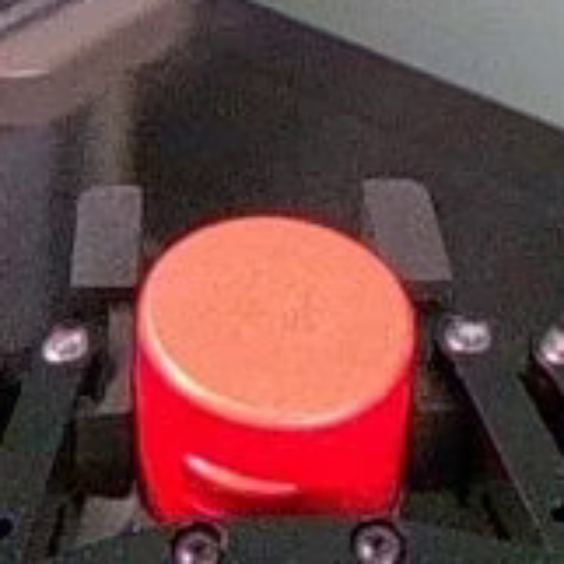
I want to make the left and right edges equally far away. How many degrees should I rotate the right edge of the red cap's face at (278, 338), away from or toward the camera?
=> turn it toward the camera by 1°
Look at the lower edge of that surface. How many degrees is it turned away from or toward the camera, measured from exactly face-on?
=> toward the camera by 48°
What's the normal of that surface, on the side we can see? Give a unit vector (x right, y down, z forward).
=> [0.01, -0.77, -0.64]
